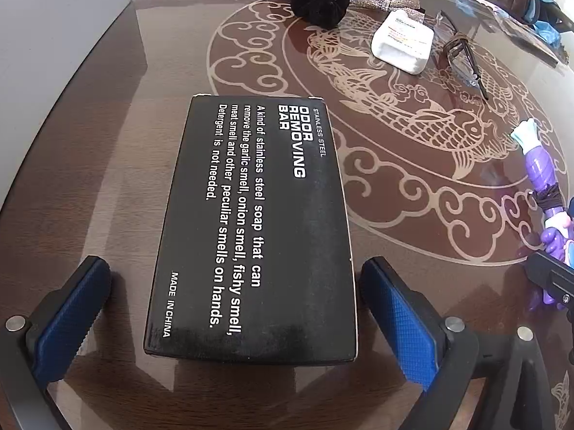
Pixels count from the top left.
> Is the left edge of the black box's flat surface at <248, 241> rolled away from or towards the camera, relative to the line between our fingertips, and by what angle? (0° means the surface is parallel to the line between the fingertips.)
1° away.
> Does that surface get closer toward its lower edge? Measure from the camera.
Yep.
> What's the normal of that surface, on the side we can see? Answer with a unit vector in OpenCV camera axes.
[0.16, -0.47, -0.87]
